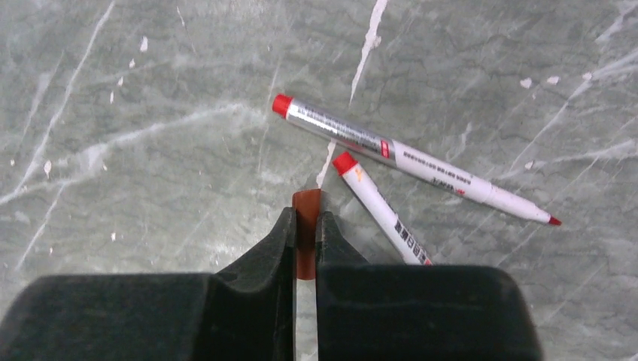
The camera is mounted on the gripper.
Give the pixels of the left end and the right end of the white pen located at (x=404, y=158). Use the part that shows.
(x=273, y=101) and (x=559, y=226)
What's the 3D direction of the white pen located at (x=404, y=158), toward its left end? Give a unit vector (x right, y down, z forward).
[-0.91, -0.41, 0.07]
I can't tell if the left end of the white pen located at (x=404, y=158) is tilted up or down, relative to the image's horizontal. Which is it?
up
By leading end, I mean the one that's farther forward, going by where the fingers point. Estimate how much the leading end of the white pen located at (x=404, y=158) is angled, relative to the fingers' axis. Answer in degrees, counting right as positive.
-70
